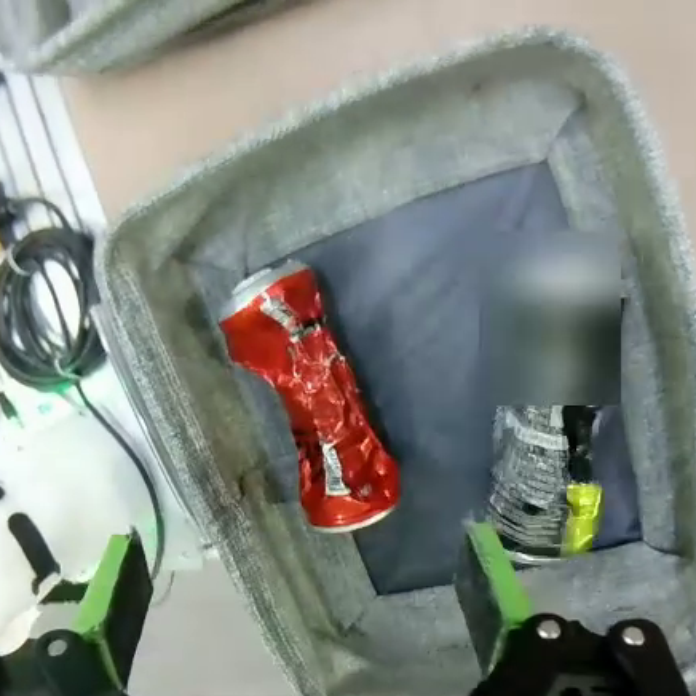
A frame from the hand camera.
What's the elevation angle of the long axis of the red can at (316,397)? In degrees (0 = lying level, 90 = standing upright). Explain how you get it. Ends: upper (259,272); lower (373,523)
Axis, lower to upper (right, down, forward): [-0.37, -0.87, -0.32]
Up: [-0.22, 0.26, -0.94]
Result: 9 degrees
